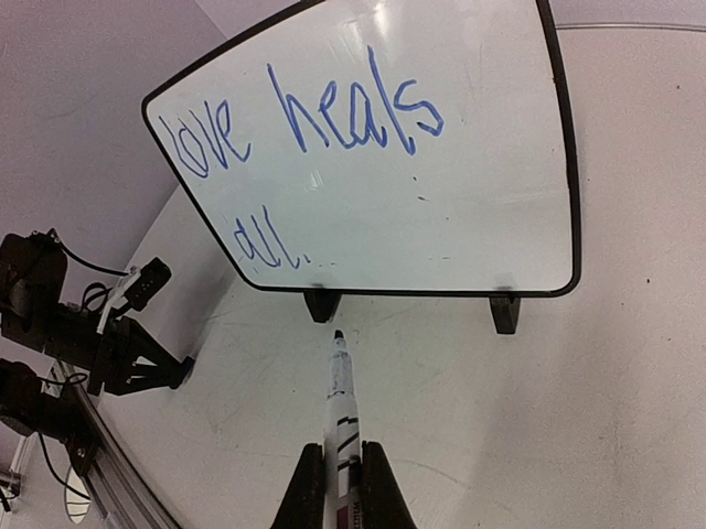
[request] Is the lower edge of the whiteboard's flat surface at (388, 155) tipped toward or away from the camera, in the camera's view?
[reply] Away from the camera
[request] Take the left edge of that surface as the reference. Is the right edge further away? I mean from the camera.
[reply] No
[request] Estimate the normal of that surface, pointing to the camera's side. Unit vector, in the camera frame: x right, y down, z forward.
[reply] [-0.40, 0.66, -0.64]
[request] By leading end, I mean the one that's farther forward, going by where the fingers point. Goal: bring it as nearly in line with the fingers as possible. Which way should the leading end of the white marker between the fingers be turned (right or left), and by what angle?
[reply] Turn it 1° right
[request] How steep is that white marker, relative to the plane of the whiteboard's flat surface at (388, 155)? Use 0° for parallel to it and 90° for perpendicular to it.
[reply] 59°
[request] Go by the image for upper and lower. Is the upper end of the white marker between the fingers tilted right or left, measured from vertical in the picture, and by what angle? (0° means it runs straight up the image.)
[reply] 1° left
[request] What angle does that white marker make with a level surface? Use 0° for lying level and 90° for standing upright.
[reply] 22°
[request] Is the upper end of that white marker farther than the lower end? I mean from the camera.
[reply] Yes
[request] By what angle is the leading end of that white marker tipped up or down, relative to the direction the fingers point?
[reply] 2° up
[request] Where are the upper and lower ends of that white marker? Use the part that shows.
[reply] (340, 331) and (344, 528)
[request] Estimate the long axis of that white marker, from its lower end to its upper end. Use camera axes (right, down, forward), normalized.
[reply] [-0.04, -0.47, 0.88]
